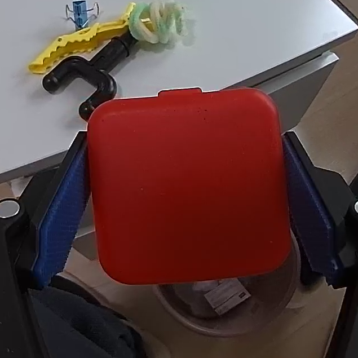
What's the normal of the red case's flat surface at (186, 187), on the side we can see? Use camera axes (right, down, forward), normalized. (-0.02, 0.08, -1.00)
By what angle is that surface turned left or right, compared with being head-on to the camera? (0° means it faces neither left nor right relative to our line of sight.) 0 degrees.
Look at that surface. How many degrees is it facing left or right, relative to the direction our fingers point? 1 degree left.
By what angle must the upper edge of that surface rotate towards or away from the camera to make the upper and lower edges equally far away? Turn it 6 degrees away from the camera.
